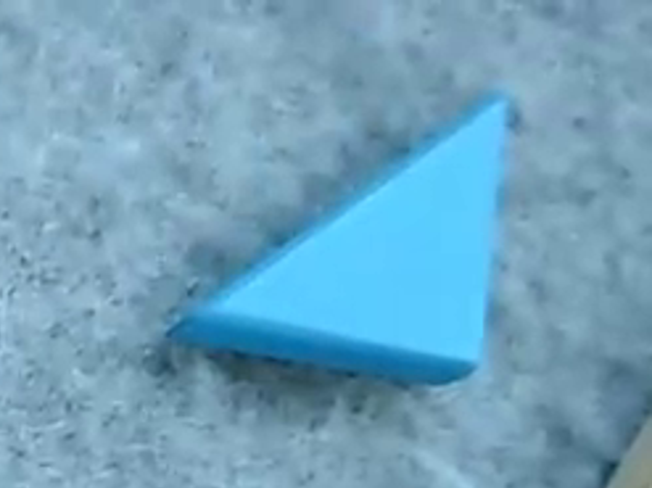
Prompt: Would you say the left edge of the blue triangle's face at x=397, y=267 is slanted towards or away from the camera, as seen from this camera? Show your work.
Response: Normal (right, down, forward): [0.45, -0.33, -0.83]
Result: towards

